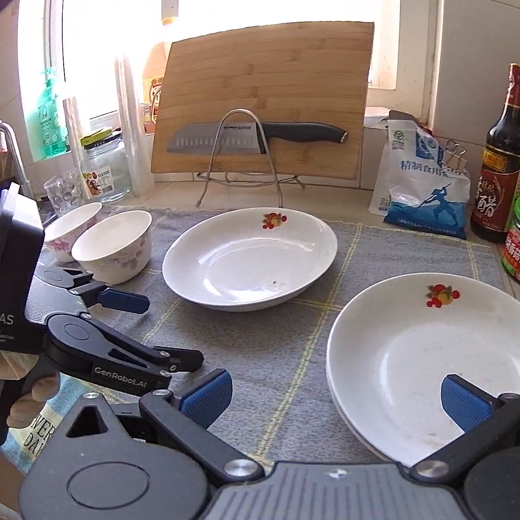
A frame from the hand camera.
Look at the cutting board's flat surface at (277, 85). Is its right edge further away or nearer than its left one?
Nearer.
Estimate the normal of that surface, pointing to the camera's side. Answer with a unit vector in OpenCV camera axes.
(-0.39, 0.18, -0.90)
